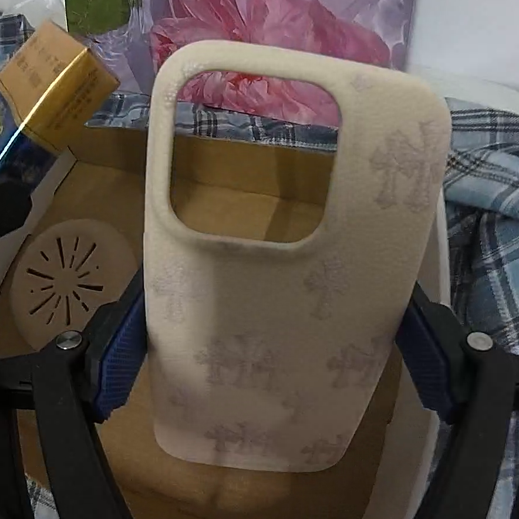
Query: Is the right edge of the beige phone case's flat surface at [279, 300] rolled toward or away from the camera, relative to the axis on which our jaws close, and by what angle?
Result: 0°
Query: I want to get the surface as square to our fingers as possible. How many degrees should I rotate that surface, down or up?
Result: turn it down by 4°
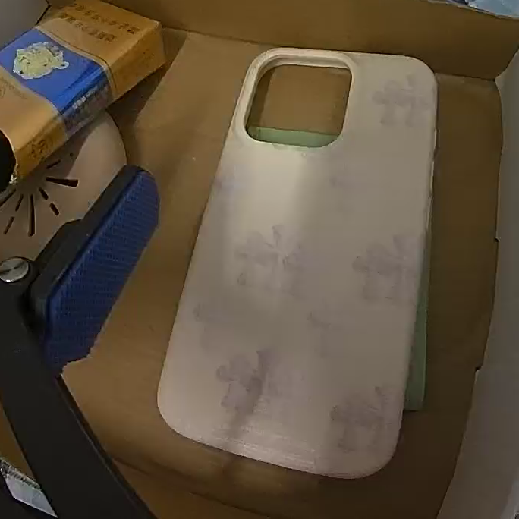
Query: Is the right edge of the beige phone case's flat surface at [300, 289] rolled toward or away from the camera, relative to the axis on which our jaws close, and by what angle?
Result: toward by 6°
